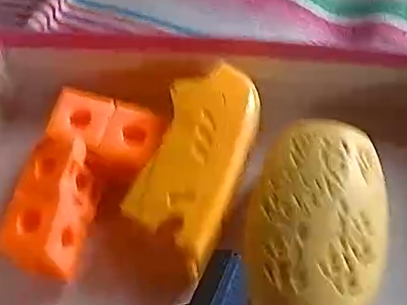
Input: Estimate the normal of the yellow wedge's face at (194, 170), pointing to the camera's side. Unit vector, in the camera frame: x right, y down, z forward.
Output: [-0.06, -0.48, -0.88]
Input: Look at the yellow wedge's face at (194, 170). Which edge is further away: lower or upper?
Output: The upper edge.
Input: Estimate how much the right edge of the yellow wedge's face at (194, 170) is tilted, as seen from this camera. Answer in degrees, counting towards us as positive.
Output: 5
